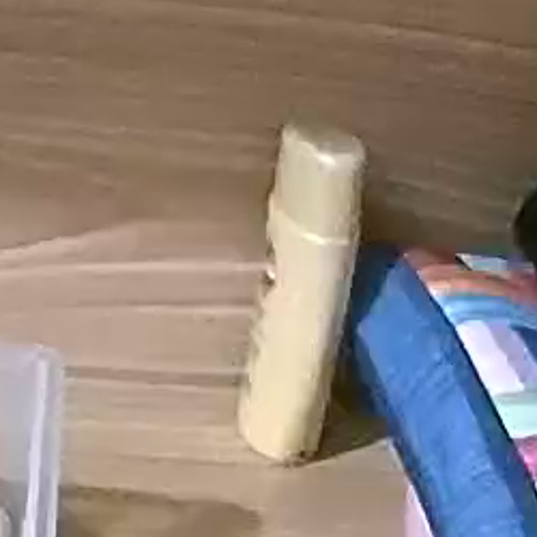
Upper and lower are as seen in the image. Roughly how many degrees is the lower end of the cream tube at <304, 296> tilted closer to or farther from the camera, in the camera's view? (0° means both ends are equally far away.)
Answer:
farther from the camera by 23°
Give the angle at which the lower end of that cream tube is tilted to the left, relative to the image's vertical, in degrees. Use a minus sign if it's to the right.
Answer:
9
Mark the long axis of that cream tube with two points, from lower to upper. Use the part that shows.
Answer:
<273, 461> and <328, 129>
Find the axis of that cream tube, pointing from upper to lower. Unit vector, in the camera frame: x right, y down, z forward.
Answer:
x=-0.15, y=0.91, z=0.38
